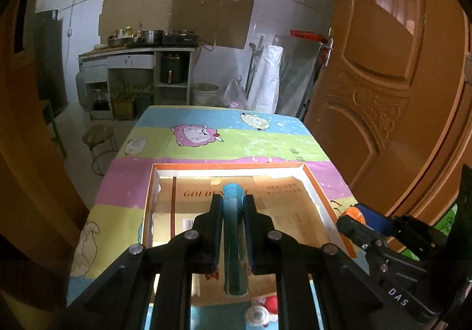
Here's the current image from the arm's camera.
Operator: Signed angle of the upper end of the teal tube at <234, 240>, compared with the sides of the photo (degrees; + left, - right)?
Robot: 1
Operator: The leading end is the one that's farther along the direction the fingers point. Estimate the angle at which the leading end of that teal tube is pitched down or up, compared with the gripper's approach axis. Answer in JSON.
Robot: {"direction": "up", "degrees": 40}
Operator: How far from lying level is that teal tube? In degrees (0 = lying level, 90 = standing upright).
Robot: 18°
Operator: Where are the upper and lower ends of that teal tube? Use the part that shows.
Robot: <233, 183> and <235, 296>
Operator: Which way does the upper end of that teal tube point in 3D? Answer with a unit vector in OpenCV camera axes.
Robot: [-0.03, -0.86, 0.51]
